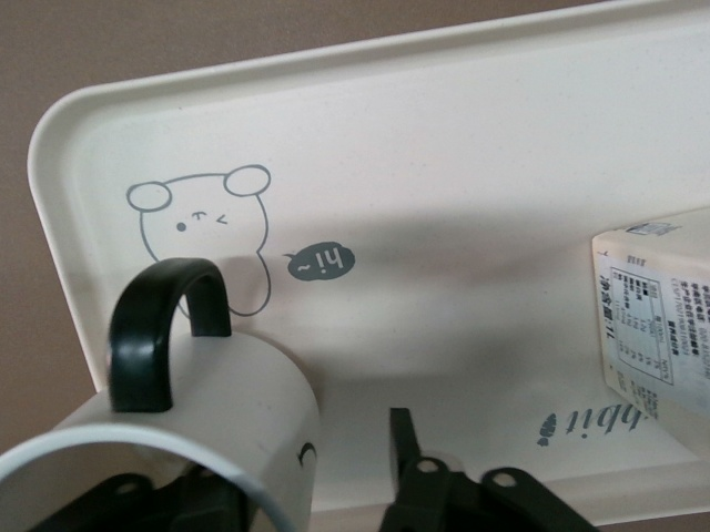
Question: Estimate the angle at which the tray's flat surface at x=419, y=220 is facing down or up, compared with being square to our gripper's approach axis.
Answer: Down by 8°

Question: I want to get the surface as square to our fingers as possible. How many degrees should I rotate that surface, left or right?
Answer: 0°

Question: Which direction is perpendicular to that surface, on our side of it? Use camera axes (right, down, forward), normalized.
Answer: (0.00, 0.21, -0.98)

